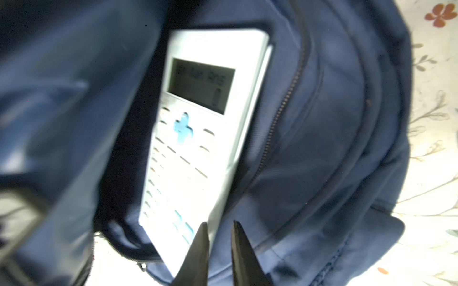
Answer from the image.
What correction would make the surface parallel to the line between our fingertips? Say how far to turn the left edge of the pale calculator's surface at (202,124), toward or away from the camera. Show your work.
Normal (right, down, forward): x=-0.56, y=0.12, z=-0.82
Line between the fingertips: x=1.00, y=0.00, z=0.06
Result: Turn it toward the camera by 38°

